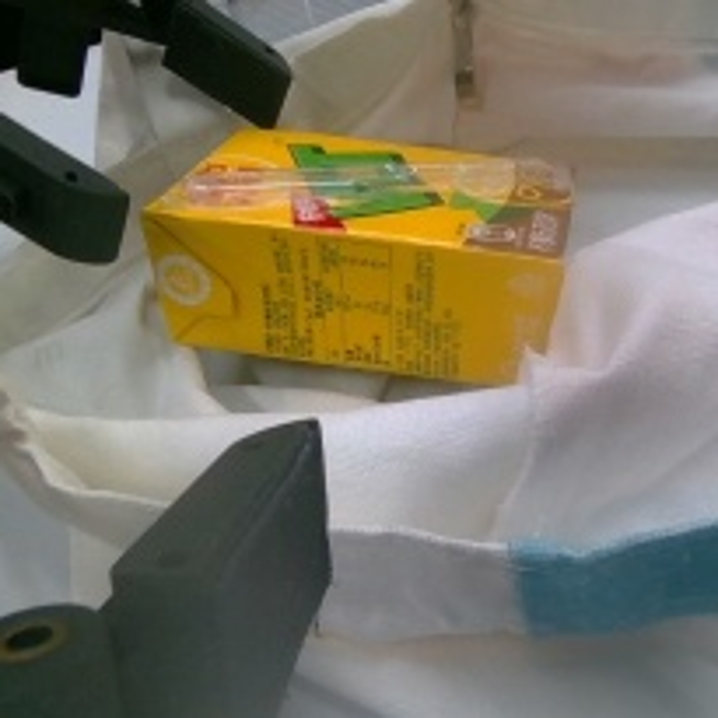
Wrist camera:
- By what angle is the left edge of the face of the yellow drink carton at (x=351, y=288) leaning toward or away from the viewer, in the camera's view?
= 18° away
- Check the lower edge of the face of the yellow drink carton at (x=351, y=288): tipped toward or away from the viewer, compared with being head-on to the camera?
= away
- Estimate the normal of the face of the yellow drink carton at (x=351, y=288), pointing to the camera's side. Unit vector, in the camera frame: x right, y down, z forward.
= (-0.27, 0.49, -0.83)
